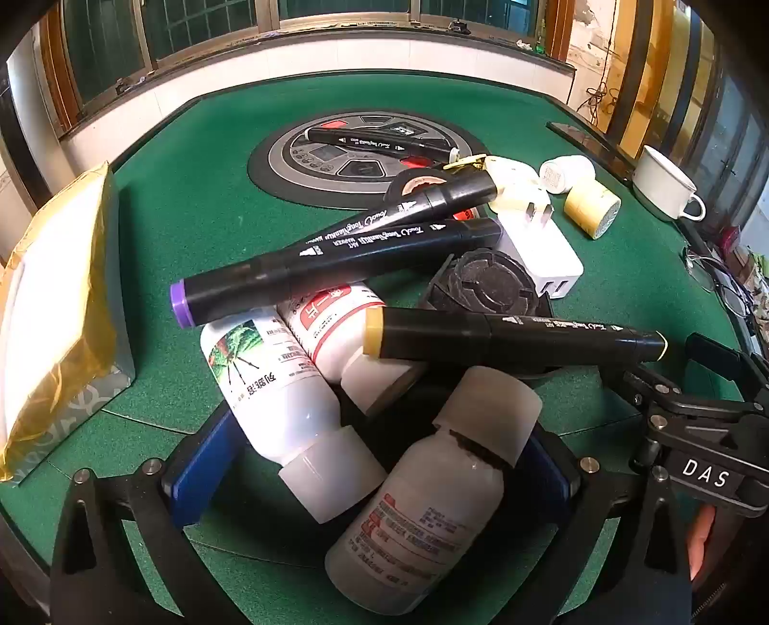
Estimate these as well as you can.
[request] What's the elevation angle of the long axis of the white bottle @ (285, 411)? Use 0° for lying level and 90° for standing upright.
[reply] 10 degrees
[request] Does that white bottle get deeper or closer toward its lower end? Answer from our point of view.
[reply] Closer
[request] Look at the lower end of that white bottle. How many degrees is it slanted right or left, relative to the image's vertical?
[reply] 33 degrees right
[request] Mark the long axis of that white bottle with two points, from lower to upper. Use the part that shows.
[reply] (353, 505) and (229, 311)
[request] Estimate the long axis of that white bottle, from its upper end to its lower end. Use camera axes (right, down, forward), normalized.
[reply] x=0.60, y=0.75, z=-0.27
